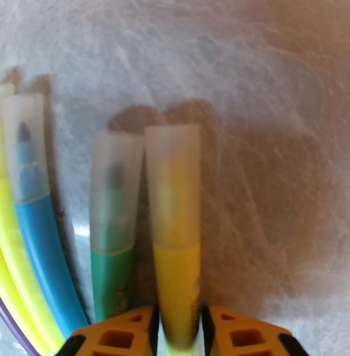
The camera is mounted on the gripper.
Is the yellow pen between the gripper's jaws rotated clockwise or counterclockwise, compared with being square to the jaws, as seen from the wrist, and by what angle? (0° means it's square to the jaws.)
Counterclockwise by 2°.
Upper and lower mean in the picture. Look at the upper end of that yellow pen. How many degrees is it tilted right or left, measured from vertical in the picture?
Left by 3°.
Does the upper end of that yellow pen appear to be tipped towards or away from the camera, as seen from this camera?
Towards.
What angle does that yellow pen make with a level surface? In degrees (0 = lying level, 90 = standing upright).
3°.
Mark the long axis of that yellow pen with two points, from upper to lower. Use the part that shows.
(171, 125) and (183, 354)
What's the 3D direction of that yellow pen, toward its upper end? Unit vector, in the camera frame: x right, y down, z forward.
[-0.05, -0.98, -0.18]
